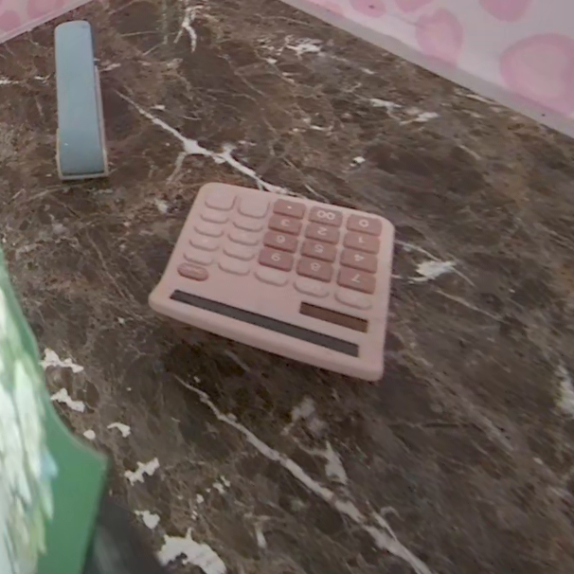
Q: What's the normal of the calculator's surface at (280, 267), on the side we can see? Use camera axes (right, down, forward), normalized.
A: x=0.13, y=-0.71, z=-0.69
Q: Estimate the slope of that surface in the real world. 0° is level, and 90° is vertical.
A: 7°
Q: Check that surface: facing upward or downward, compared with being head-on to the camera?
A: up
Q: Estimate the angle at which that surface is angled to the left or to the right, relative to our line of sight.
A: 11° right
